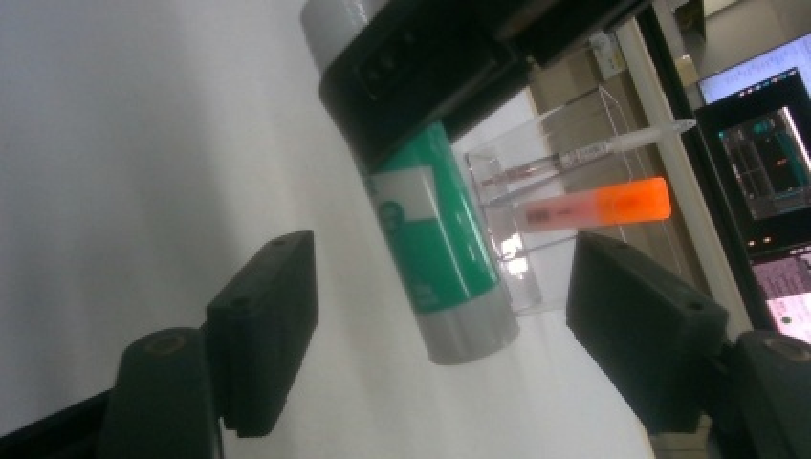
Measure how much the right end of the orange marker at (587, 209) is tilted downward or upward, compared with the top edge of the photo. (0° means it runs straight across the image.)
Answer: 8 deg up
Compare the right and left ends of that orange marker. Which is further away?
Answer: Left
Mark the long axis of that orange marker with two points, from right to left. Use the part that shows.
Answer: (668, 197) and (516, 218)
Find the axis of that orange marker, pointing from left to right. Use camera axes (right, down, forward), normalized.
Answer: x=0.77, y=-0.11, z=-0.62
